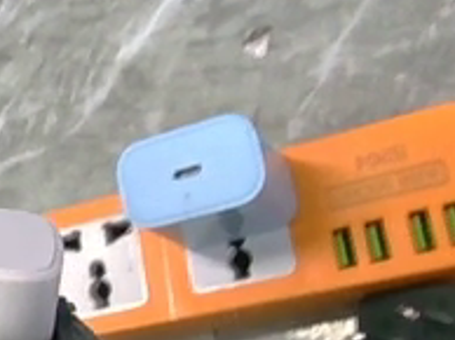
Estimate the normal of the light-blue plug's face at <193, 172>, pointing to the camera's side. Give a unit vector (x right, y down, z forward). x=-0.29, y=-0.24, z=-0.93
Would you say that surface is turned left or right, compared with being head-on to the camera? left
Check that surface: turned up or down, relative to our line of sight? up
